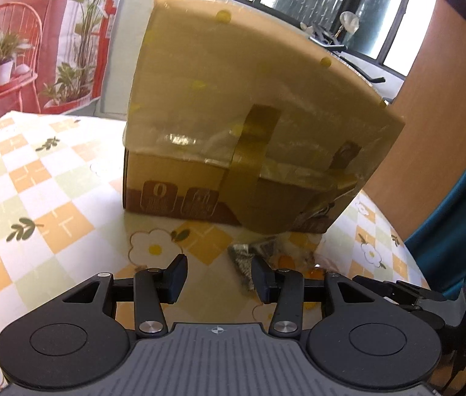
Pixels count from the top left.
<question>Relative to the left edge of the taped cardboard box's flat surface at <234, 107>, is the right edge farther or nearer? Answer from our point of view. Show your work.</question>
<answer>Normal (right, down, forward): [0.16, 0.69, -0.70]
Result: Farther</answer>
